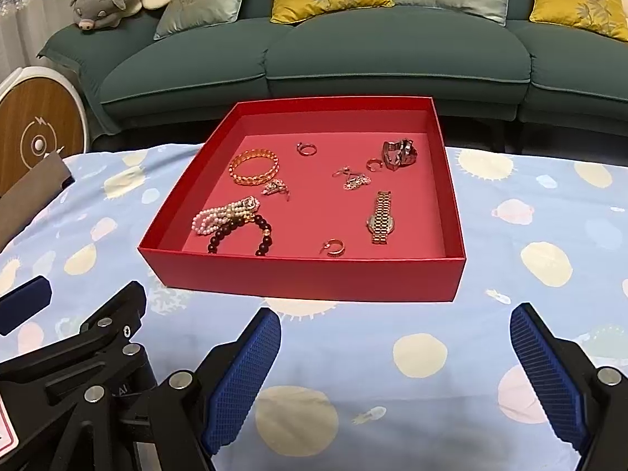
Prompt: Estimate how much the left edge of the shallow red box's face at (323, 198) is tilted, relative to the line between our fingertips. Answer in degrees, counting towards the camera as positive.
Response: 1

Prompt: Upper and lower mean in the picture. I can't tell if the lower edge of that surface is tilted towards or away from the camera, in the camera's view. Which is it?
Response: Towards the camera.

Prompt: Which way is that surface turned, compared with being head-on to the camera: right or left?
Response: Left.

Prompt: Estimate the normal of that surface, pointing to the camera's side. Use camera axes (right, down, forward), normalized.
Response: (-0.14, -0.67, -0.73)

